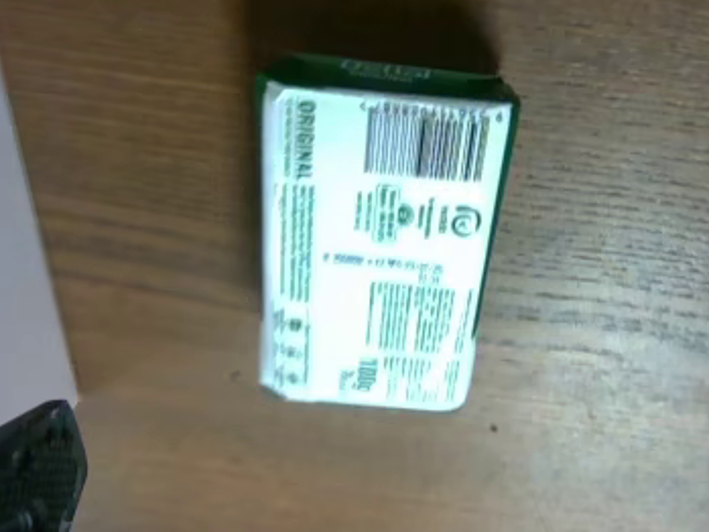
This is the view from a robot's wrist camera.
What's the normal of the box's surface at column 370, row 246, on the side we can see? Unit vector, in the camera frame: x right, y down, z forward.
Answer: [-0.09, 0.53, -0.84]
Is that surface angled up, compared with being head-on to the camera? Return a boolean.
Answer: false
